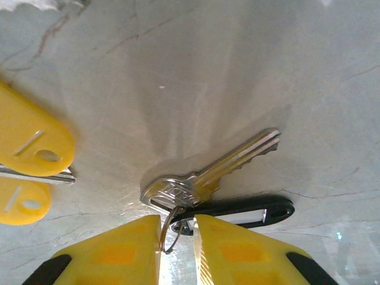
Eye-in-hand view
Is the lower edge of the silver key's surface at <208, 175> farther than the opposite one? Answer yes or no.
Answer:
yes
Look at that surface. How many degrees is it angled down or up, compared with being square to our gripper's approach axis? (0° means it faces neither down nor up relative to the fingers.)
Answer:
16 deg down
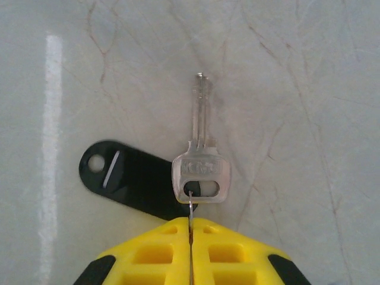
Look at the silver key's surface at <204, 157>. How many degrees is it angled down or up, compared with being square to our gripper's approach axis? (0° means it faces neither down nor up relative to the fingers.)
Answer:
29 deg up
